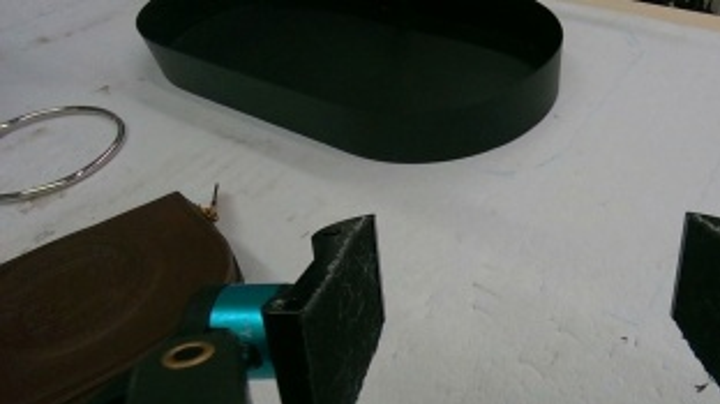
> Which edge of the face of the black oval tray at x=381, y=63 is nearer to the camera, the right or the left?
the right edge
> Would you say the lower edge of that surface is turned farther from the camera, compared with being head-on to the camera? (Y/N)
N
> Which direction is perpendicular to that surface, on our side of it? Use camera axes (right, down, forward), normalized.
x=-0.23, y=-0.74, z=-0.63
